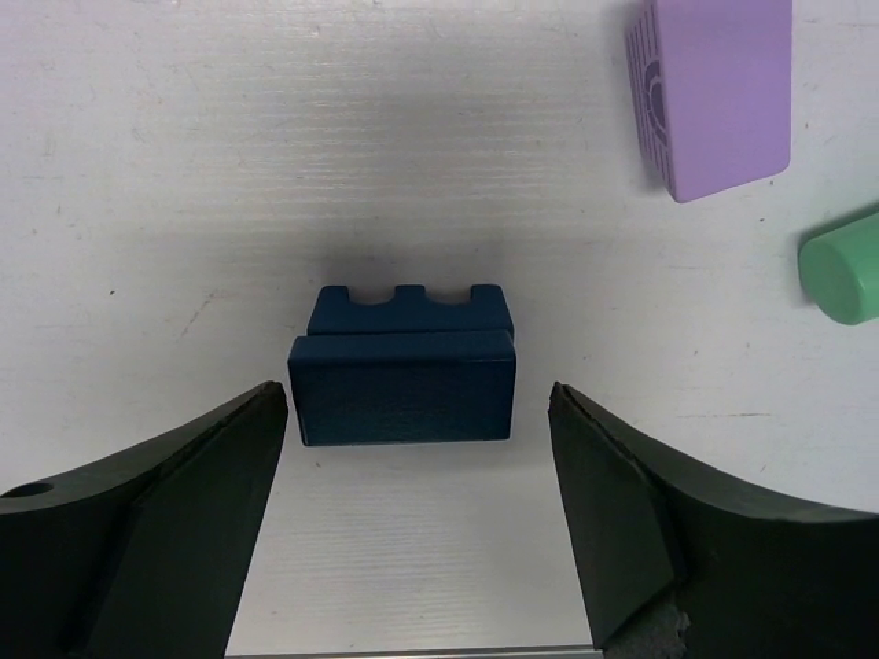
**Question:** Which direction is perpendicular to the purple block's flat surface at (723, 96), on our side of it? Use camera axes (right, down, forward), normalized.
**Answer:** [0.02, 0.50, -0.86]

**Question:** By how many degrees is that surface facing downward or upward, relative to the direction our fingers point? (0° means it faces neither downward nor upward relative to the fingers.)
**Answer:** 20° upward.

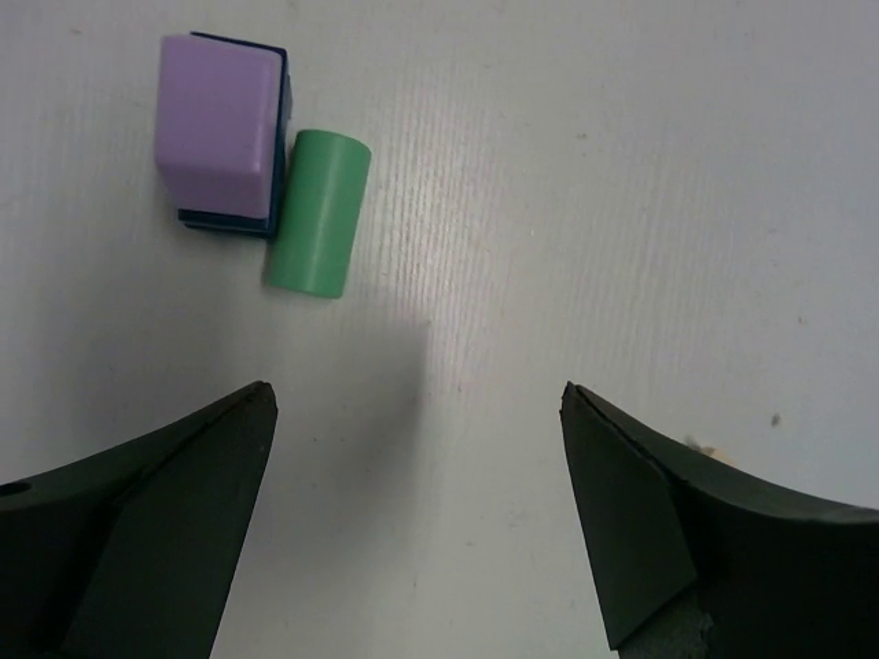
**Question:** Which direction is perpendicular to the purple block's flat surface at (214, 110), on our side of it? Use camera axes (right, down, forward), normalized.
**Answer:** [0.26, 0.13, -0.96]

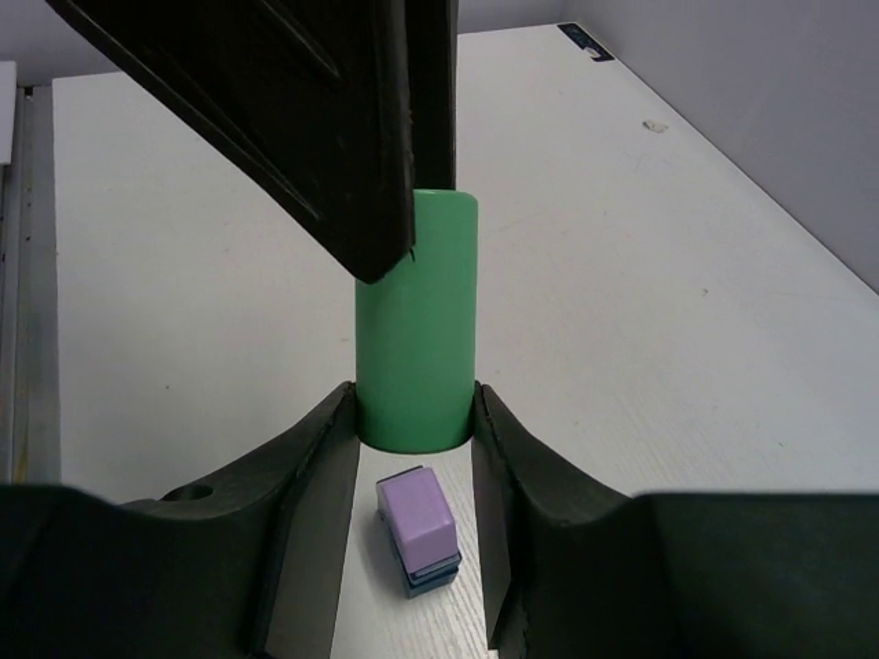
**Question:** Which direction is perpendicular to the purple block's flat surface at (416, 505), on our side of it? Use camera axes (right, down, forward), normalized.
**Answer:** [0.12, -0.59, -0.80]

